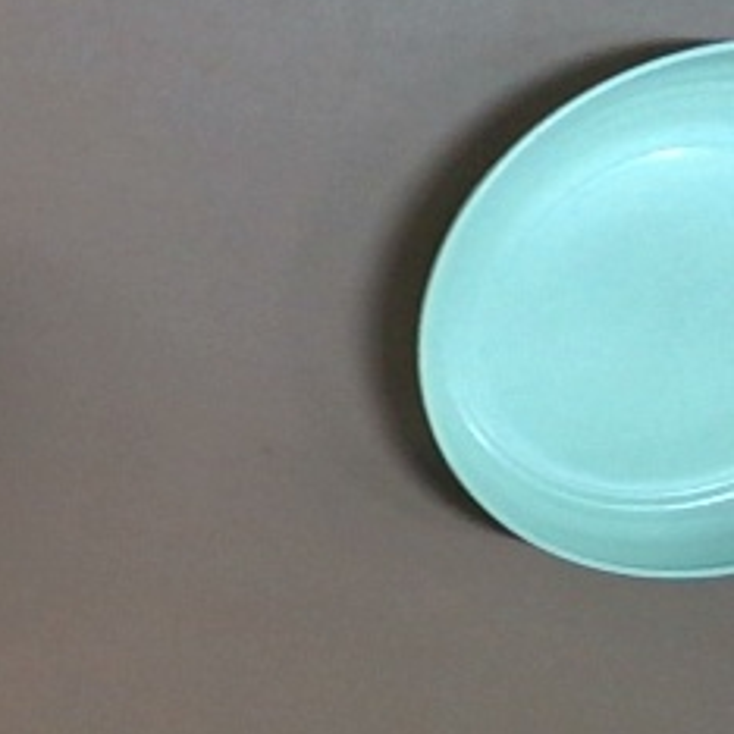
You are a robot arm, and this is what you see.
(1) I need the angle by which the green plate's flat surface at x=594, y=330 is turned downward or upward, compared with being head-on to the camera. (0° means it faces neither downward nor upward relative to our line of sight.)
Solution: Down by 19°.
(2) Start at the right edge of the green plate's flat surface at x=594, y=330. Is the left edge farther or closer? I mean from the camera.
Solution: Closer.
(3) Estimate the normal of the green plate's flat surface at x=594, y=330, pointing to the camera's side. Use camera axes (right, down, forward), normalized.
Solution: x=0.38, y=0.31, z=-0.87
